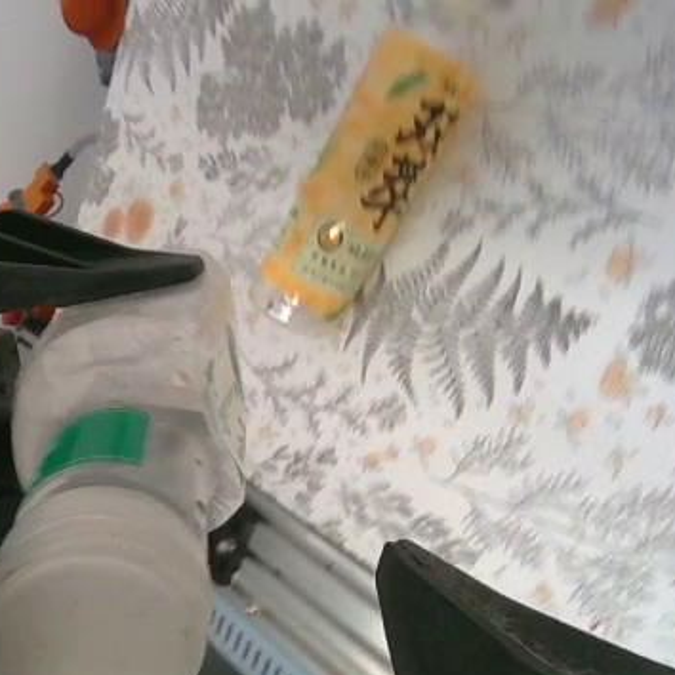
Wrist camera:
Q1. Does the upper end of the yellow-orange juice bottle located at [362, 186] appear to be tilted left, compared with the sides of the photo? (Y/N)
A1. N

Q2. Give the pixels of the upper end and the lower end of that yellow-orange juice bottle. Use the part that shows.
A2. [434, 46] and [298, 309]

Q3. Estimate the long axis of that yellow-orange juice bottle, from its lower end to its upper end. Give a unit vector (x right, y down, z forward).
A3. [0.46, -0.85, -0.26]

